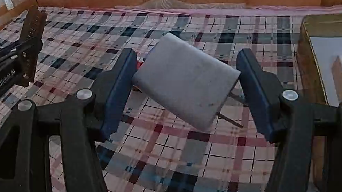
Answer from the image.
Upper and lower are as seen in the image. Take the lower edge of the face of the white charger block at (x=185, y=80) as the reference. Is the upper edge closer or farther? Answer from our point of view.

farther

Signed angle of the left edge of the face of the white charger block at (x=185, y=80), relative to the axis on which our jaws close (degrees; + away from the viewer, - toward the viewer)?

7

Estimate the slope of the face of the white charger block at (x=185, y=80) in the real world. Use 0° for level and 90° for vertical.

28 deg

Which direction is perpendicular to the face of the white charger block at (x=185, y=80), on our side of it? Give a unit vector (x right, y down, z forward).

x=-0.19, y=-0.18, z=-0.97

